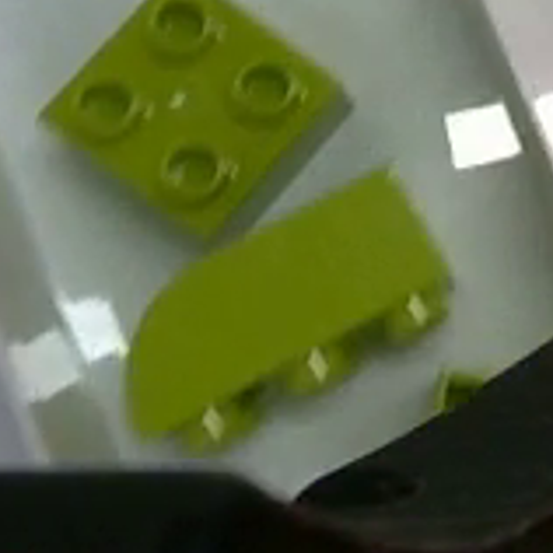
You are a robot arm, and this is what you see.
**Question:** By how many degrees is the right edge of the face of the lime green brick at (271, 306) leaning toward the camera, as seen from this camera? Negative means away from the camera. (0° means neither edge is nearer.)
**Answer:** 9

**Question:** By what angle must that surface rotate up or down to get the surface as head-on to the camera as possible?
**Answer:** Turn it 1° down

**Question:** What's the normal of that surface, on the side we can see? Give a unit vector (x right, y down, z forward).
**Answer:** [-0.15, -0.05, -0.99]

